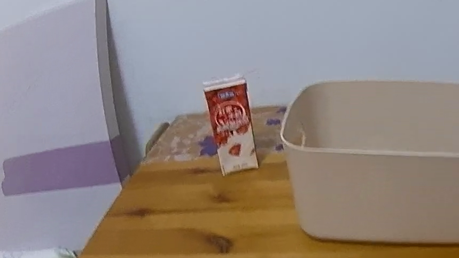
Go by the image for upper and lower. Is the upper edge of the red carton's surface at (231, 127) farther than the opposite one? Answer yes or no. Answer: no
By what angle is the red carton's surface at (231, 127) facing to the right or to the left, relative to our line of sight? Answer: to the right by 7°
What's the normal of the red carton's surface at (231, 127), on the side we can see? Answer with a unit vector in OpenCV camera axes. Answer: [0.11, 0.38, -0.92]
